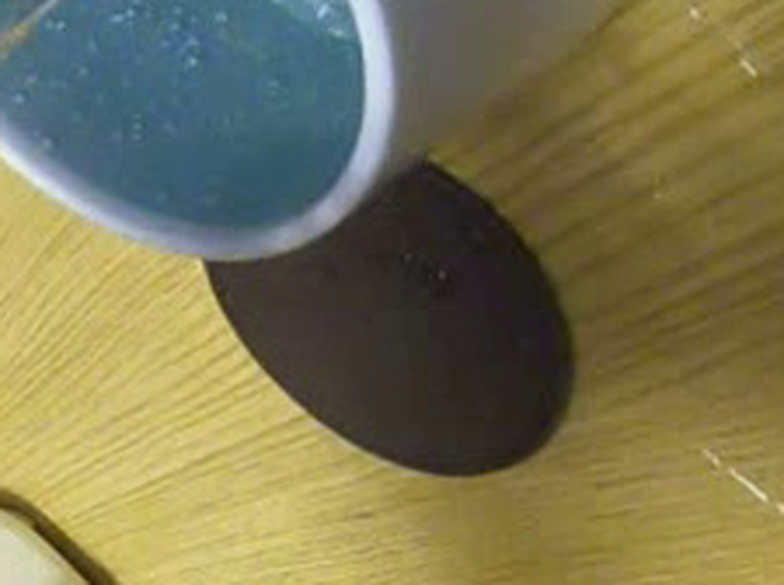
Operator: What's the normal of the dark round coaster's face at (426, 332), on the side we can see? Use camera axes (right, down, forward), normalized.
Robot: (-0.47, 0.48, -0.74)
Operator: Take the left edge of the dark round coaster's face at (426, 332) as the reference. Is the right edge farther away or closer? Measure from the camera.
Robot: Closer
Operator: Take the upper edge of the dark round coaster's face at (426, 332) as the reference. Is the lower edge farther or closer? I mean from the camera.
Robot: Farther
